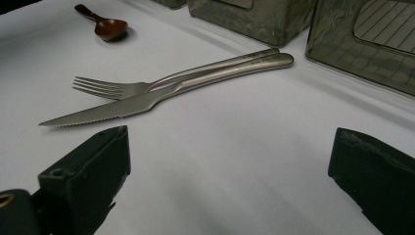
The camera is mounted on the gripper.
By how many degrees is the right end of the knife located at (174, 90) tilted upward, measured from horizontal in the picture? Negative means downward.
17
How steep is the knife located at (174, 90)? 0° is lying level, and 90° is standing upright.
0 deg
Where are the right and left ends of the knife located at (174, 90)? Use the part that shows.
(292, 54) and (42, 132)
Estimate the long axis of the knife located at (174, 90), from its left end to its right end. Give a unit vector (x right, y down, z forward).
x=0.95, y=-0.31, z=0.08
